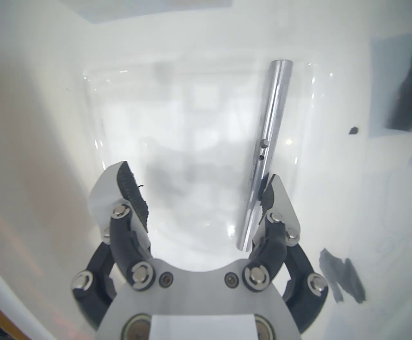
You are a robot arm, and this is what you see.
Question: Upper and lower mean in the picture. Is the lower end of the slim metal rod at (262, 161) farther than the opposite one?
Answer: Yes

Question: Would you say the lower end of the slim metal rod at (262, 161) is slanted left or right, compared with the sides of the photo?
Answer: Left

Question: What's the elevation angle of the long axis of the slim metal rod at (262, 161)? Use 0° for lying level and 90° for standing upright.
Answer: 1 deg

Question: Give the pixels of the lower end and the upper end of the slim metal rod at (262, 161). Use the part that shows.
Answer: (243, 251) and (281, 60)

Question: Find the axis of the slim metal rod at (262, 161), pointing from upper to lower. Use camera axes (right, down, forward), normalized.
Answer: (-0.06, 0.93, 0.36)

